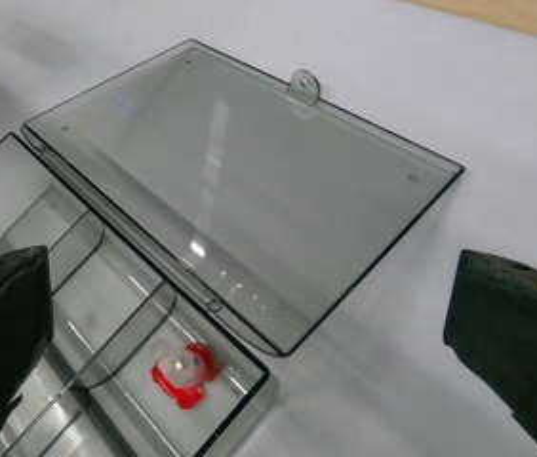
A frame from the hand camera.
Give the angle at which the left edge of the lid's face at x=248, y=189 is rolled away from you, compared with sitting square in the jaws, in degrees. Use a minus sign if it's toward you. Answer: 17
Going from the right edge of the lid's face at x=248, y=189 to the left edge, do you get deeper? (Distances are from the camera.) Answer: Yep
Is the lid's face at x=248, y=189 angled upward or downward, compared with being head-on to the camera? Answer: Up
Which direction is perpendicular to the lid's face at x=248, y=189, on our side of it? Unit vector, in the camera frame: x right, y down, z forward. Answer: (-0.15, -0.43, -0.89)
